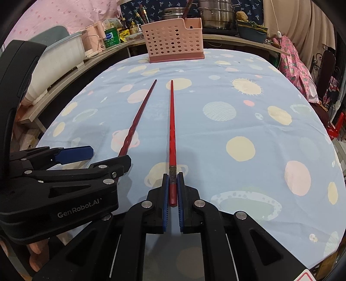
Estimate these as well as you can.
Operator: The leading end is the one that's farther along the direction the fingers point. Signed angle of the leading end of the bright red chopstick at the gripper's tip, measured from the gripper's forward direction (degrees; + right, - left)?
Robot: -1
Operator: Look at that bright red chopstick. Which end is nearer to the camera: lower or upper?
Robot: lower
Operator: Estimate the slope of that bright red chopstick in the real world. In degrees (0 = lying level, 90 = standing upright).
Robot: 2 degrees
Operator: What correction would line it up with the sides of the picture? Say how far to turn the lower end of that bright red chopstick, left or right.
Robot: turn it 1 degree left
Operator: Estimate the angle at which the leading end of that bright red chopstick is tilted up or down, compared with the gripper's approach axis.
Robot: 35 degrees up
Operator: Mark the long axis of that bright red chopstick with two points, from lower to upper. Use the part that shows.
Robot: (173, 206) and (171, 80)
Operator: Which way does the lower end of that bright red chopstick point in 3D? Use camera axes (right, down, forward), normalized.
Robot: x=0.01, y=0.74, z=-0.67
